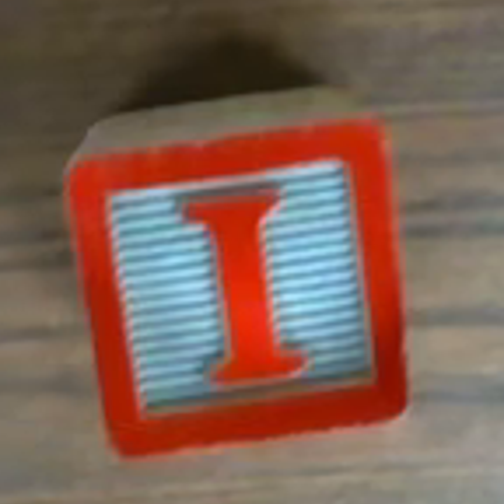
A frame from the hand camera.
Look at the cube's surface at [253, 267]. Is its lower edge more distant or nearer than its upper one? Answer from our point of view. More distant
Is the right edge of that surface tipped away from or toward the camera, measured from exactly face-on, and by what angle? Away by 3°
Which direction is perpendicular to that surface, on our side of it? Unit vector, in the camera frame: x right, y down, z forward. (0.05, 0.25, -0.97)
